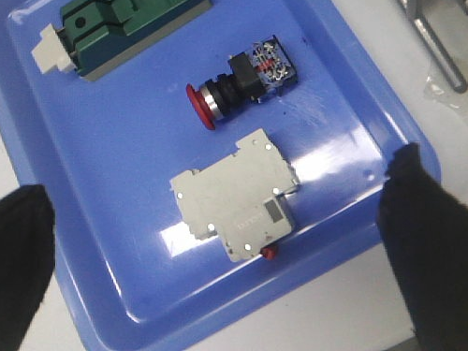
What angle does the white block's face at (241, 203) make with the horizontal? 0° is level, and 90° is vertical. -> 2°
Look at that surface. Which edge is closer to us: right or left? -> right
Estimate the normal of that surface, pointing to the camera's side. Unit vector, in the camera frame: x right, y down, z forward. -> [-0.19, -0.03, -0.98]
